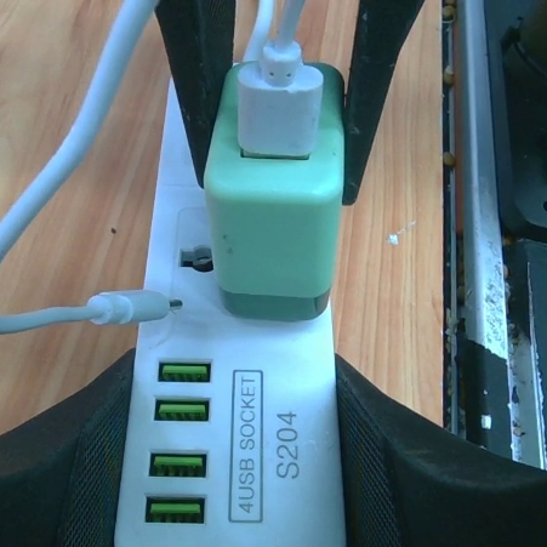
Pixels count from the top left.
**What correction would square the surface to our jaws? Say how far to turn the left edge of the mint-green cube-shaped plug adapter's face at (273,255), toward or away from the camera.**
turn it toward the camera by 7°

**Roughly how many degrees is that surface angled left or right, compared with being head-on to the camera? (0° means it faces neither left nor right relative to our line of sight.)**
left by 9°

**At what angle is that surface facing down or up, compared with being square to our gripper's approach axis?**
down by 7°

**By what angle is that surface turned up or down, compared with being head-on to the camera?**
down by 52°

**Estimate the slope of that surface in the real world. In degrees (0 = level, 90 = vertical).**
86°

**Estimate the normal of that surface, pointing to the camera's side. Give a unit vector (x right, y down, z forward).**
[-0.10, 0.81, -0.58]

